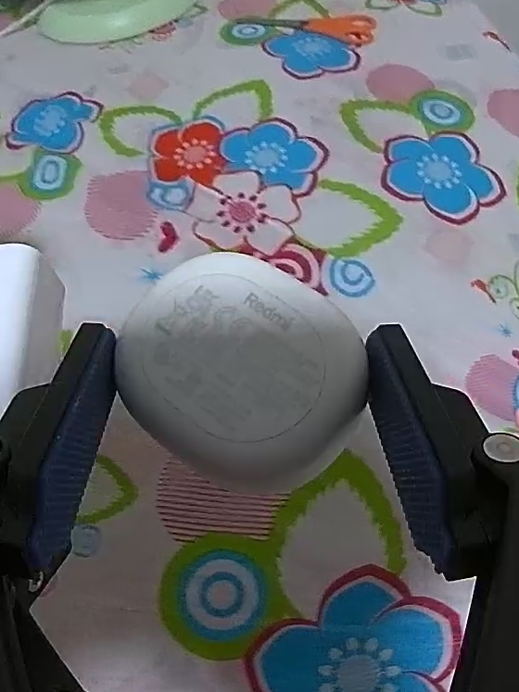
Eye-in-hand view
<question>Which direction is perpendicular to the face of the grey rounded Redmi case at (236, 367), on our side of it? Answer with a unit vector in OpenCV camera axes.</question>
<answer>x=-0.11, y=-0.33, z=-0.94</answer>
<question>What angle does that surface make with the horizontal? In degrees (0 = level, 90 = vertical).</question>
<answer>11 degrees</answer>
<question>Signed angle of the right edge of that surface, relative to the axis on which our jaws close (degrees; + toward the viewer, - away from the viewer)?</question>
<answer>8</answer>
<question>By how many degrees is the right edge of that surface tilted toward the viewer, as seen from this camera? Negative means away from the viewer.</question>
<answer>9</answer>
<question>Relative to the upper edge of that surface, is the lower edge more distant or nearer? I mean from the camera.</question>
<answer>nearer</answer>
